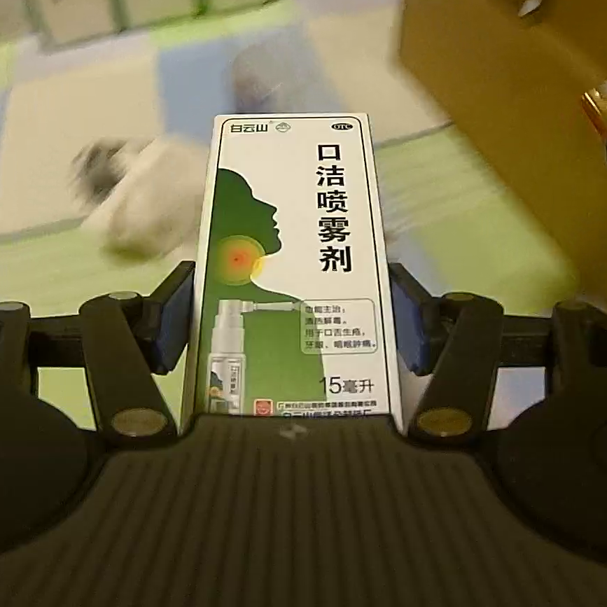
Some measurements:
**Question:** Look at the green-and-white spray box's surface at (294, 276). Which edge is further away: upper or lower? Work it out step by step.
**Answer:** Normal (right, down, forward): (-0.01, -0.41, -0.91)
Result: upper

